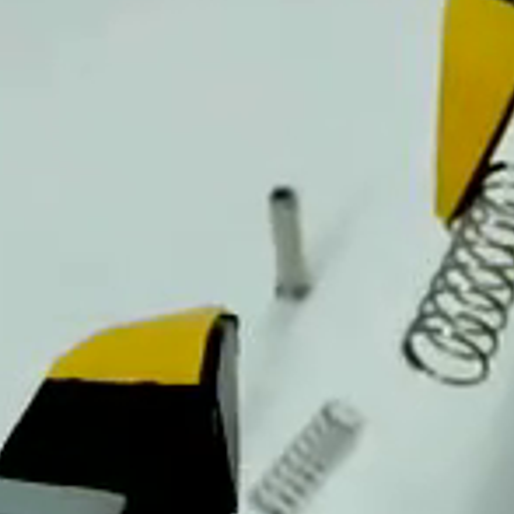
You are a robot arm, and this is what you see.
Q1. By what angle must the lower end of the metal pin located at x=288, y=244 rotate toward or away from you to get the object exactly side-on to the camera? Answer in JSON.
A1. {"turn": "toward", "degrees": 47}

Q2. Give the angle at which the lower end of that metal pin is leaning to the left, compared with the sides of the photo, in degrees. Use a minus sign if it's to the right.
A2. -5

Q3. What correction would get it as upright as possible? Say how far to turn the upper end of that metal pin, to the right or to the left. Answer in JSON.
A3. {"turn": "none", "degrees": 0}

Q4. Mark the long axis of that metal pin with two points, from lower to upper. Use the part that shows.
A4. x=293, y=302 and x=284, y=186

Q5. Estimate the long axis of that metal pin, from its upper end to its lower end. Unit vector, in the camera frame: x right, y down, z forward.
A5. x=0.07, y=0.68, z=0.73

